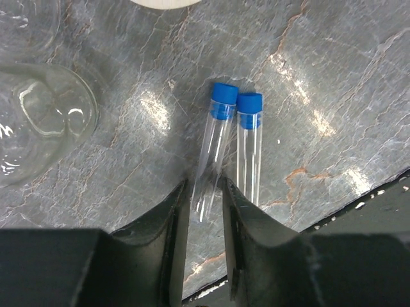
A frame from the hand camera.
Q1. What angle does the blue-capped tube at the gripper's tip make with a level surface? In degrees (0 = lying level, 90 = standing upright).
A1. 6 degrees

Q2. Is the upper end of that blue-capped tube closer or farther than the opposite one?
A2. closer

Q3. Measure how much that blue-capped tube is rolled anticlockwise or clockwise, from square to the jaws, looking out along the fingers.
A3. 11 degrees clockwise

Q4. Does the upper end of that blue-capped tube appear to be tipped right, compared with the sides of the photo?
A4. yes

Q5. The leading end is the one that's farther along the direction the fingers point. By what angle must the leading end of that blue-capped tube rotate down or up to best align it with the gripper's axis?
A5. turn it 67 degrees down

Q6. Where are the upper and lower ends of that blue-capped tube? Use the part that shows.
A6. (226, 84) and (198, 222)

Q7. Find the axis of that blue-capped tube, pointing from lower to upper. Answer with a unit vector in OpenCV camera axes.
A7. x=0.17, y=-0.88, z=-0.45

